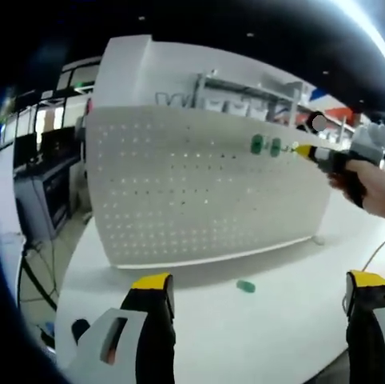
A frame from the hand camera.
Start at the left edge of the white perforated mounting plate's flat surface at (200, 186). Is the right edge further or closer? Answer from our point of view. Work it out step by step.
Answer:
Normal (right, down, forward): [0.16, 0.37, -0.92]
Result: further
